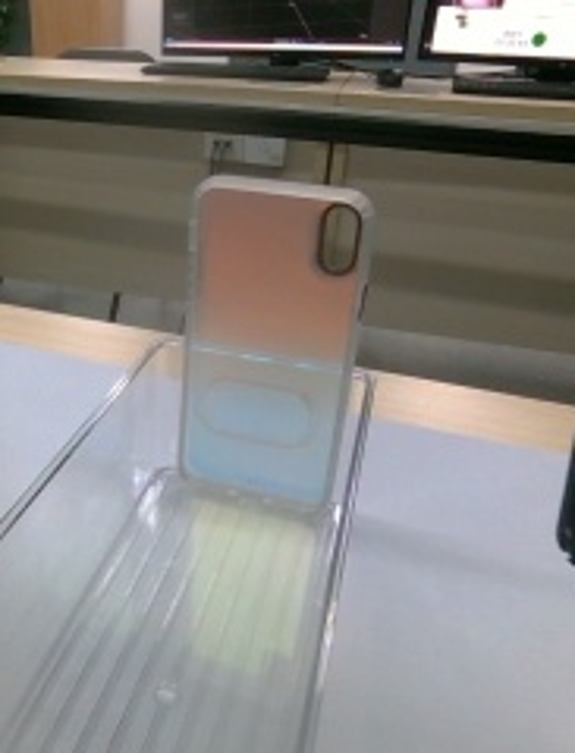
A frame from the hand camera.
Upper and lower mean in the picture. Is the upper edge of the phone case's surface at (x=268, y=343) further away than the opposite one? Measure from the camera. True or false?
False
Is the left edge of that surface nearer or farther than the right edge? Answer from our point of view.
Farther
